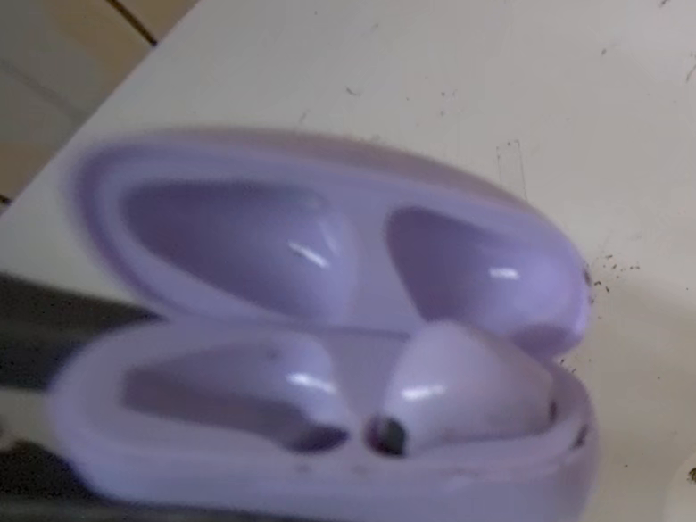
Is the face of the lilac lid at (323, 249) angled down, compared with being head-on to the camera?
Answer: yes
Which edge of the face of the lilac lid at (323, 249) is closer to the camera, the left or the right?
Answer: right
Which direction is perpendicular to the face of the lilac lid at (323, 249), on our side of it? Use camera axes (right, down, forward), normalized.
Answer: (-0.33, 0.35, -0.88)
